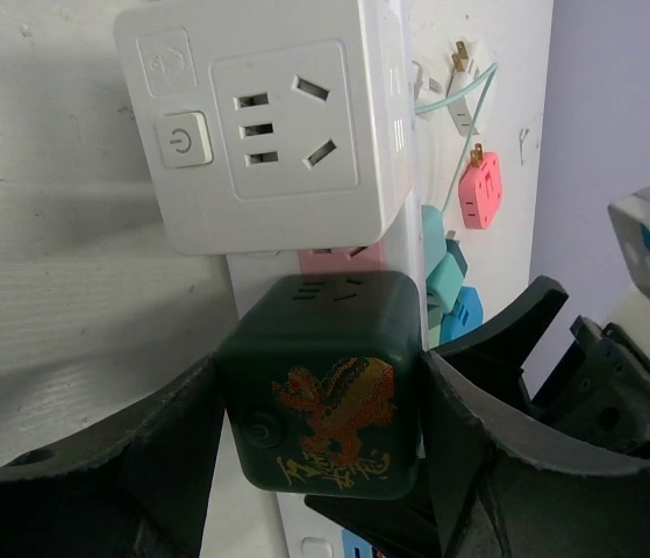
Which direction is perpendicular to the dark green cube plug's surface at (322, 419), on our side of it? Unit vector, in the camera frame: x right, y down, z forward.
[-0.21, 0.33, -0.92]
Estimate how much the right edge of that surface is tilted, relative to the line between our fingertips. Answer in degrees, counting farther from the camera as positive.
-10
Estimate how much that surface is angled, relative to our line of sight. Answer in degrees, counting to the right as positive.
-15
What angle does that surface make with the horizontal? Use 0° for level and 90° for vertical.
64°
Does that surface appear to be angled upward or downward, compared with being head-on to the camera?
downward
